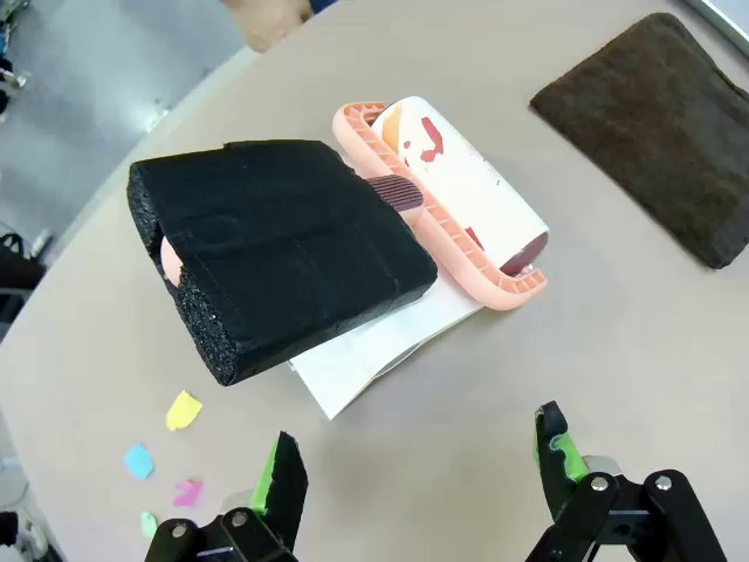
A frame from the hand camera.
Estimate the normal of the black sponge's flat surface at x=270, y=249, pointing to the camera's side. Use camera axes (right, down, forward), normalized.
(0.45, -0.54, -0.71)
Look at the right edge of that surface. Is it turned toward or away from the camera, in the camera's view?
Away.
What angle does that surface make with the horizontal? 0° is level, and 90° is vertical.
47°.
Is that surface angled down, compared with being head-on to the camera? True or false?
False.
